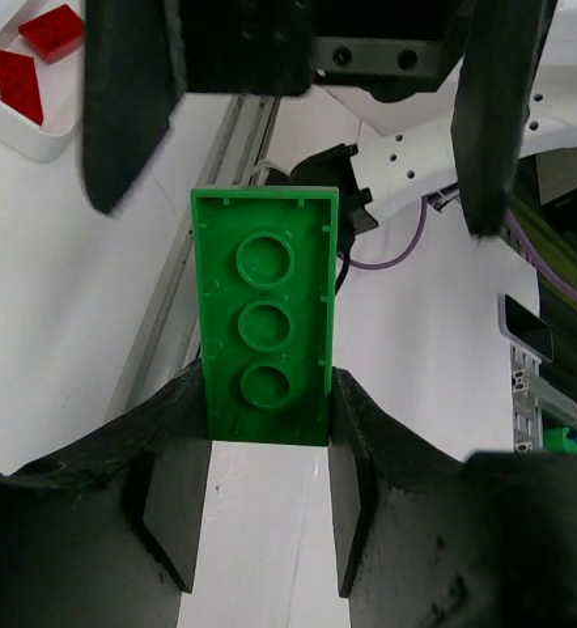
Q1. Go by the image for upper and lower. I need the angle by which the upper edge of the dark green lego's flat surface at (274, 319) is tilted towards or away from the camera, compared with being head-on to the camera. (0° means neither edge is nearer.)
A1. 21° towards

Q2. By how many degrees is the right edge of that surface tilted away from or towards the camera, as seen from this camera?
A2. 4° towards

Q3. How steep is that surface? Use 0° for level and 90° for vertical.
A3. 56°

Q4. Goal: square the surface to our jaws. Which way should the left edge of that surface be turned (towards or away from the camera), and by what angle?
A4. Turn it 1° towards the camera

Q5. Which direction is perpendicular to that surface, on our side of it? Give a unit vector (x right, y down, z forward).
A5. x=-0.03, y=0.36, z=-0.93

